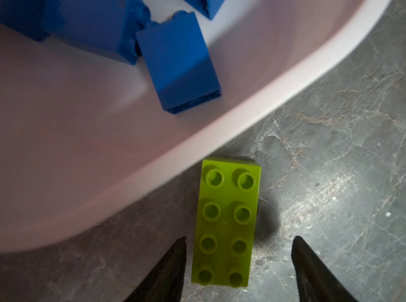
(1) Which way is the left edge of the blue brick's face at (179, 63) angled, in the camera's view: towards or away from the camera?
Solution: Away
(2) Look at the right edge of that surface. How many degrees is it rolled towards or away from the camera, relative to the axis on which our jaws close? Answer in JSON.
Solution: {"direction": "away", "degrees": 3}
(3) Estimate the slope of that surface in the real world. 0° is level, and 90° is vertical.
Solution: 2°
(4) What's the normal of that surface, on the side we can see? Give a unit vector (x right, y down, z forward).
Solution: [-0.15, 0.10, -0.98]
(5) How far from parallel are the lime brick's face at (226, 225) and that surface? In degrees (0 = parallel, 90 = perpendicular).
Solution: 6°
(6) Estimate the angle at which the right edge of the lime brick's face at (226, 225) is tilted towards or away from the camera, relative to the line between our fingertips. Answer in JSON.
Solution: {"direction": "none", "degrees": 0}
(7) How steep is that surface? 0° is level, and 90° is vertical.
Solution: 4°
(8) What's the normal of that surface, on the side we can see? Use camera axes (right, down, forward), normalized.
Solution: [-0.20, 0.01, -0.98]
